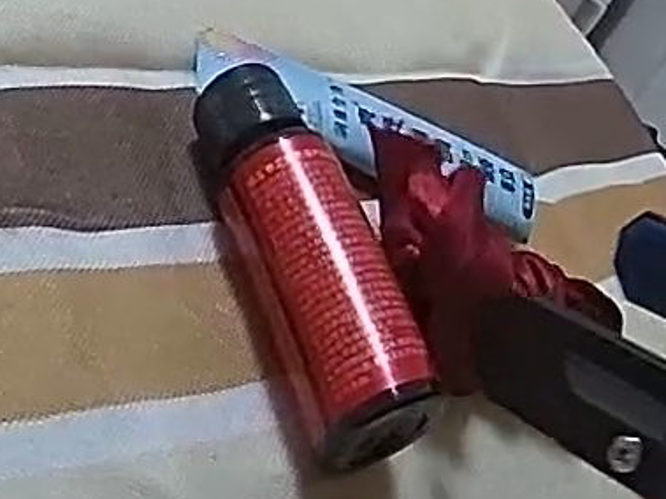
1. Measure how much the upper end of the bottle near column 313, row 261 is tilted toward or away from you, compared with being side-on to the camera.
Away by 28 degrees
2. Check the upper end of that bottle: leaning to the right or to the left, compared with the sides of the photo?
Left
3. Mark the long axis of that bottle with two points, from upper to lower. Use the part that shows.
column 220, row 72 and column 389, row 456
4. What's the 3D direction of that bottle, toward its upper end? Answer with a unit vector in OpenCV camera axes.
x=-0.42, y=-0.78, z=0.46
